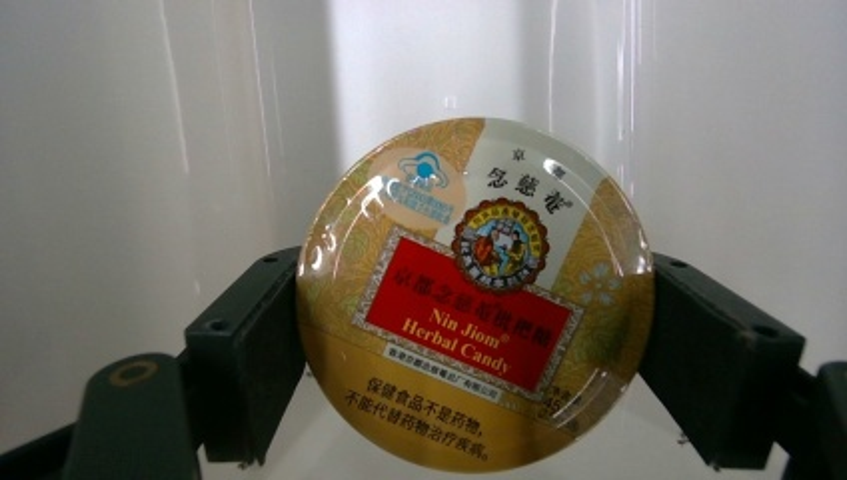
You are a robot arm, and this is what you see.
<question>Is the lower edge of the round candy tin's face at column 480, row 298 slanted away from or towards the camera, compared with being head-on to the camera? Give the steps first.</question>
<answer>Normal (right, down, forward): [-0.04, 0.12, -0.99]
Result: away from the camera</answer>
